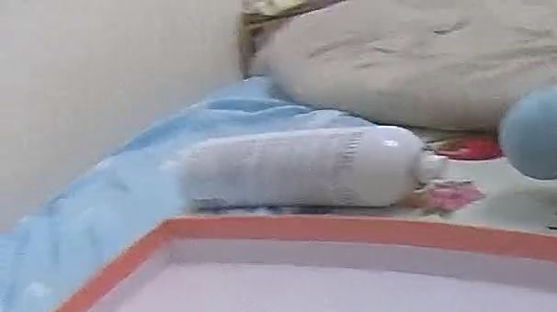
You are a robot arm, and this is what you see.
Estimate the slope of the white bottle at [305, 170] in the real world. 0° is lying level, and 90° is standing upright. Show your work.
Ends: right [437, 172]; left [174, 179]
Axis, left to right (right, down, forward): [0.81, 0.03, -0.59]
Up: [-0.16, -0.94, -0.29]
Result: 0°

